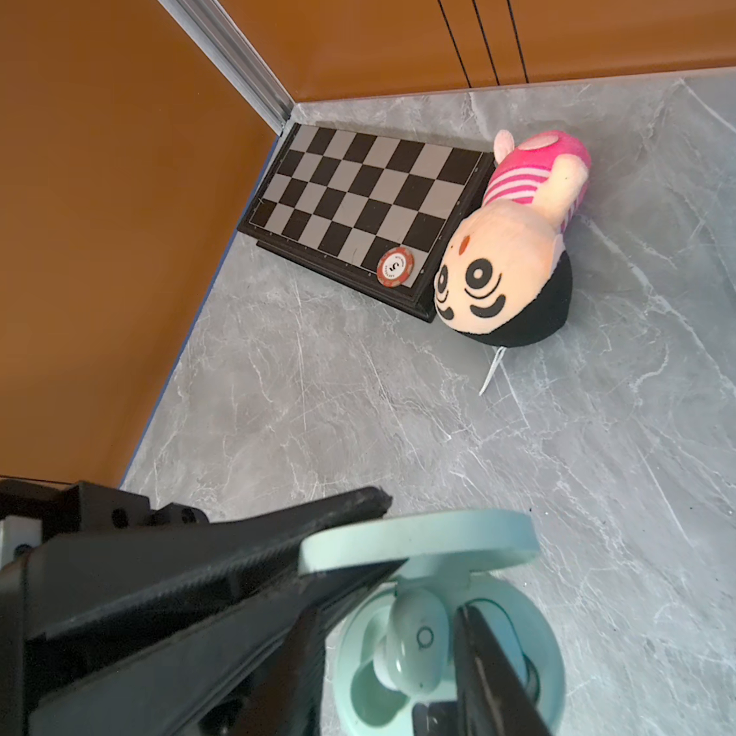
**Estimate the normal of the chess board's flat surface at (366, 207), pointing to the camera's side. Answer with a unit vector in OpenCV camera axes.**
(-0.52, -0.32, -0.79)

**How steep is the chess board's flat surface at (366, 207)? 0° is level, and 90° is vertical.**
0°

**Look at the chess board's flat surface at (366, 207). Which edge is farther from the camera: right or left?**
left

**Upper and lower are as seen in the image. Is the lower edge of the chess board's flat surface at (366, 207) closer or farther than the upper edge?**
closer

